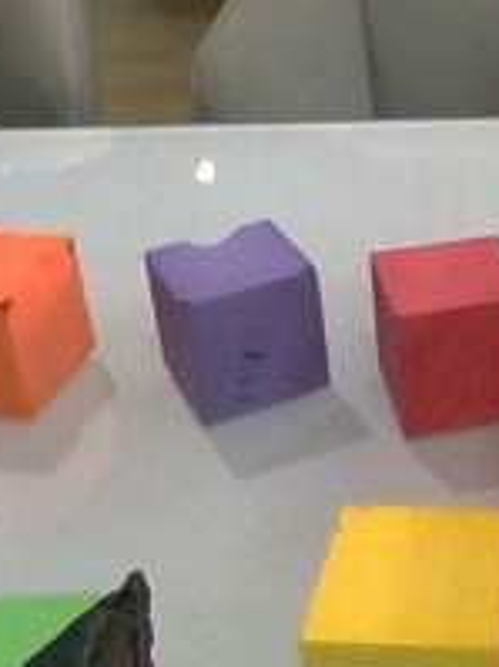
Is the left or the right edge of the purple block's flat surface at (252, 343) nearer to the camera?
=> the left edge
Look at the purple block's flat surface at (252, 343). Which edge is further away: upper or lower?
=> the lower edge
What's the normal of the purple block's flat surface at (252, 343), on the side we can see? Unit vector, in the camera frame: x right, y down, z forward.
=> x=0.33, y=0.46, z=-0.82
